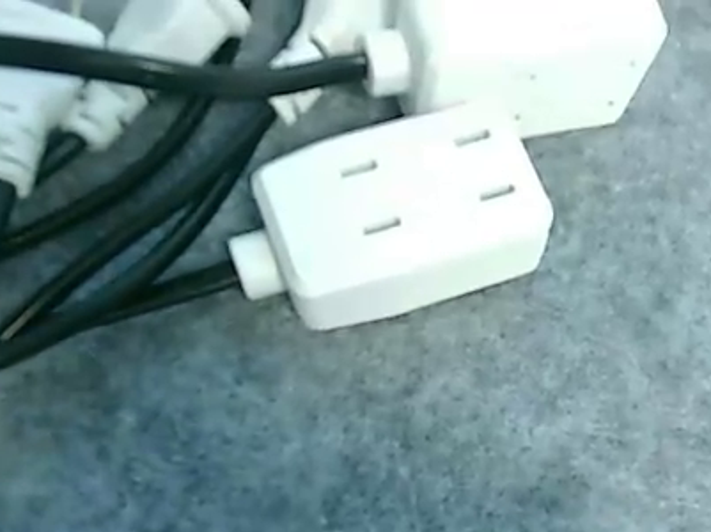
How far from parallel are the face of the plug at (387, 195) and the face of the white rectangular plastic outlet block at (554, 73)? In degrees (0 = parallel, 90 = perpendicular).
79°
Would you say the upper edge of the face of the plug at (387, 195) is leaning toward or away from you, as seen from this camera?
Away from me
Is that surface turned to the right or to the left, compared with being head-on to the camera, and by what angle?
To the right by 3°
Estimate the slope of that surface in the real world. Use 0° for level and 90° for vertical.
4°
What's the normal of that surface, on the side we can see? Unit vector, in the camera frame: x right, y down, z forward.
[0.00, -0.38, -0.93]
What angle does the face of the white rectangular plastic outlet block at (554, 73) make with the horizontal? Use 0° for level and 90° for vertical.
82°
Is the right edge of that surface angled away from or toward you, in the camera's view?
Away from me
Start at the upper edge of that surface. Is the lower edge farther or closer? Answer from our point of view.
Farther
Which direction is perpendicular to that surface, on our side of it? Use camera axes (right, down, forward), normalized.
[0.30, 0.80, -0.53]
